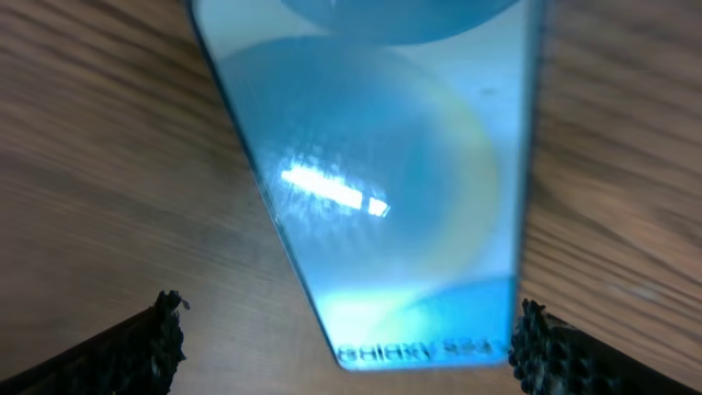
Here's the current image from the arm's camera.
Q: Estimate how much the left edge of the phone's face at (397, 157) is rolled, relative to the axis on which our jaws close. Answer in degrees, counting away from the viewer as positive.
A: 3
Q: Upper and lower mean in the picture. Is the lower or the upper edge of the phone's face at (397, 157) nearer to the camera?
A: upper
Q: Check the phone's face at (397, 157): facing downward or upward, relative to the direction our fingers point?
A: down
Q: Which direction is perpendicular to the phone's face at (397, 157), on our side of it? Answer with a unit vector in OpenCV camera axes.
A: [-0.06, 0.57, -0.82]
